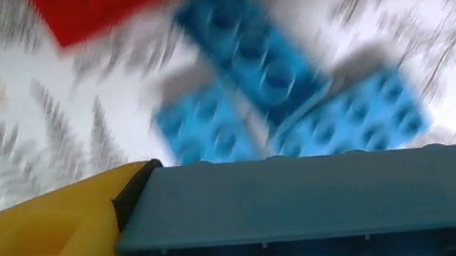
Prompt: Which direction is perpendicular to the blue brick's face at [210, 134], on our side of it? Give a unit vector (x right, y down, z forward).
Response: (-0.08, 0.27, -0.96)

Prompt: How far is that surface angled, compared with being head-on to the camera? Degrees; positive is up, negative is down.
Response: -16

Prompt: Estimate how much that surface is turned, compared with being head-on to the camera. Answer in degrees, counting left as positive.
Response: 7

